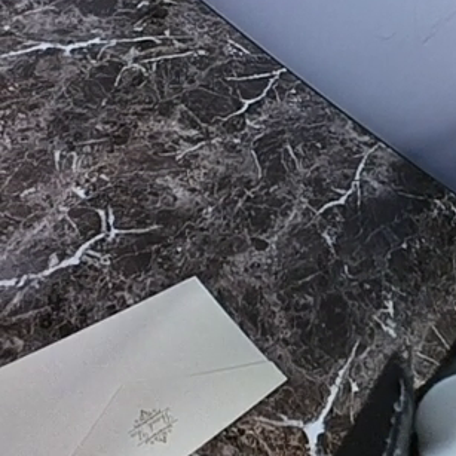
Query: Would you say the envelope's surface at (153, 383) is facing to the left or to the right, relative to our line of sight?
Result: To the right.
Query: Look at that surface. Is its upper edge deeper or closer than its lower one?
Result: Deeper.
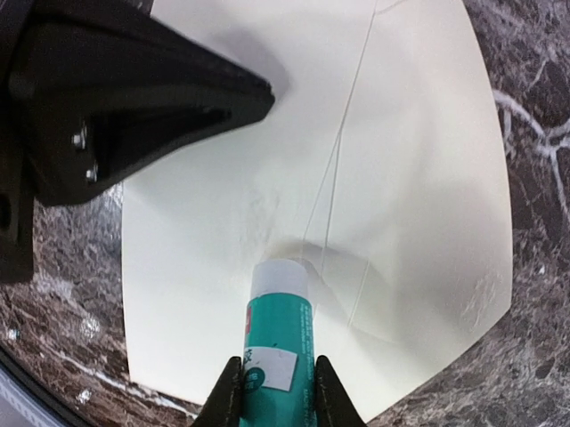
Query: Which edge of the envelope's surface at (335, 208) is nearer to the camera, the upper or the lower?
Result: The upper edge.
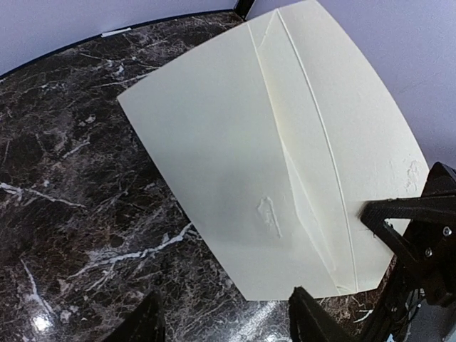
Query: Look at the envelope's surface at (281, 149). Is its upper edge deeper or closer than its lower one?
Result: Closer.
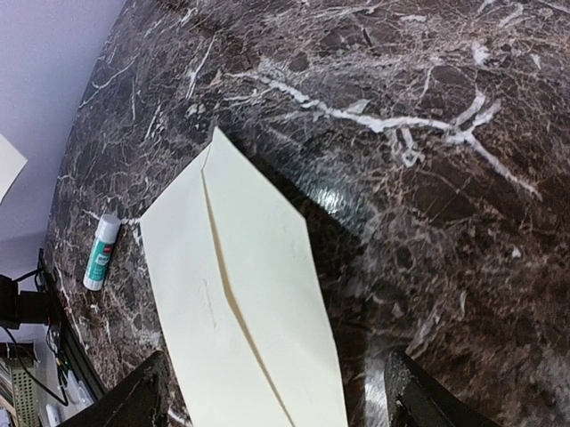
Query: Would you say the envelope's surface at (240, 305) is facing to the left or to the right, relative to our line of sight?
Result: To the left.
